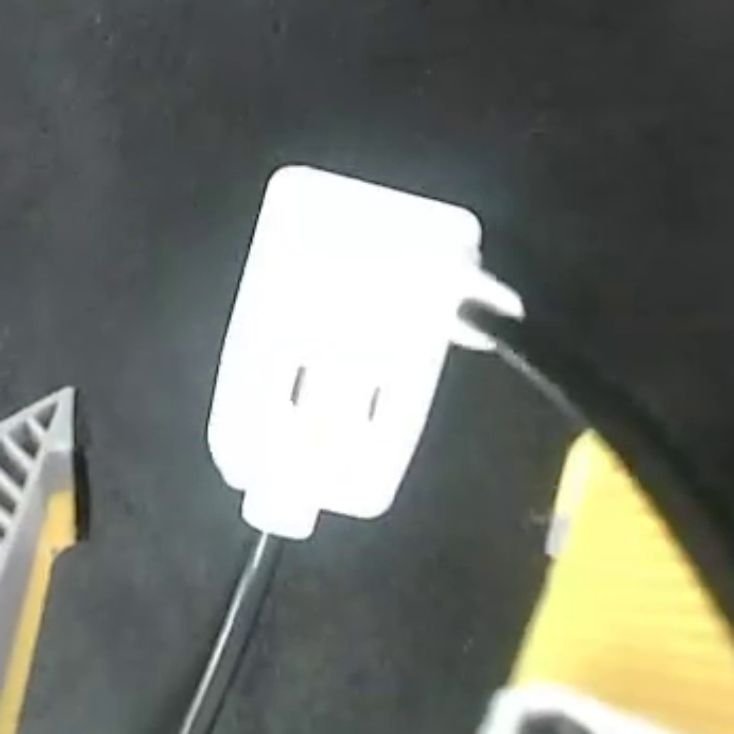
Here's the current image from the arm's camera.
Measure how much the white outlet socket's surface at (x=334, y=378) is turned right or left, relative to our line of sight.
3° right
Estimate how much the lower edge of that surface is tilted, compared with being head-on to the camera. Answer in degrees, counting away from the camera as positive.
12
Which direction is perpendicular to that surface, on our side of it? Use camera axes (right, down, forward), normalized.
[0.08, 0.20, -0.98]
